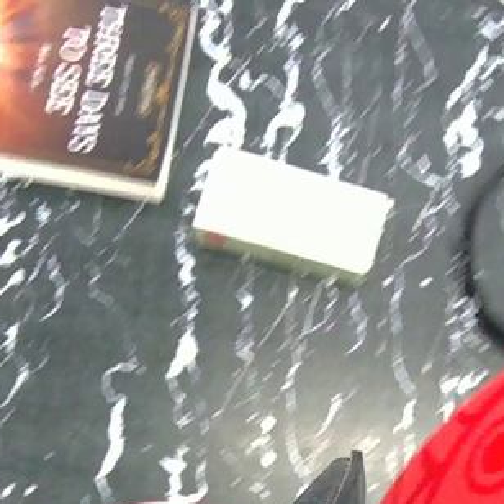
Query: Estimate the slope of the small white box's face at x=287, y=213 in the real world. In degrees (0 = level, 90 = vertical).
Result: 2°.
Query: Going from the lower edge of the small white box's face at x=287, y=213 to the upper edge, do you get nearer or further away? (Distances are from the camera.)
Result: Further away.
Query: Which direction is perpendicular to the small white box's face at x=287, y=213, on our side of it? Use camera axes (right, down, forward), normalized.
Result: (0.00, -0.33, -0.94)
